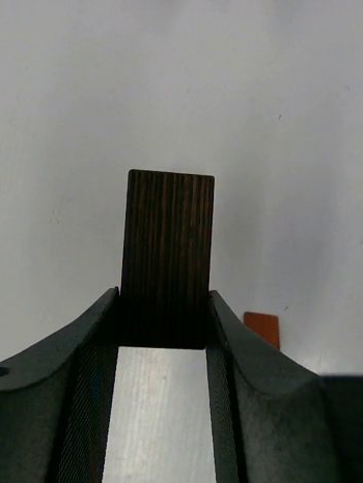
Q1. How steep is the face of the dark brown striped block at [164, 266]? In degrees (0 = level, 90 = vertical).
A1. 10 degrees

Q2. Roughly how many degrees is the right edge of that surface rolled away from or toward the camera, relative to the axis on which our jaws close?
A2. 4 degrees away

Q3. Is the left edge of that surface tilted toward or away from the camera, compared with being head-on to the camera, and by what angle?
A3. 2 degrees toward

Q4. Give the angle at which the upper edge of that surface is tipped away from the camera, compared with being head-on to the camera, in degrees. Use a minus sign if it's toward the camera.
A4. 1

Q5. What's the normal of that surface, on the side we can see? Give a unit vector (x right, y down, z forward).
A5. x=0.07, y=-0.08, z=-0.99

